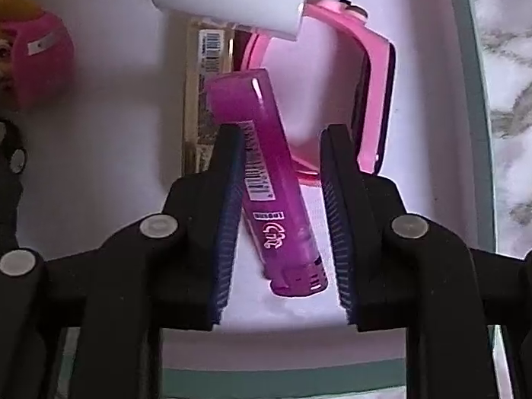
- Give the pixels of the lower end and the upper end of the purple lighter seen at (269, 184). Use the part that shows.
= (299, 299) and (242, 68)
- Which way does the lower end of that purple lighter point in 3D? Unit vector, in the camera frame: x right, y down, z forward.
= x=0.21, y=0.85, z=0.47
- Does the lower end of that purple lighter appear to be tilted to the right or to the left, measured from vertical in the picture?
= to the right
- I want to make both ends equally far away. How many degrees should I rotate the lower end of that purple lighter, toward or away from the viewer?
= turn it toward the viewer by 29 degrees
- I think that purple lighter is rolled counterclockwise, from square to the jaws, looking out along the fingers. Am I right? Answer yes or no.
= yes
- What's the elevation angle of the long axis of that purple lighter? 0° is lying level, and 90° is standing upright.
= 19 degrees
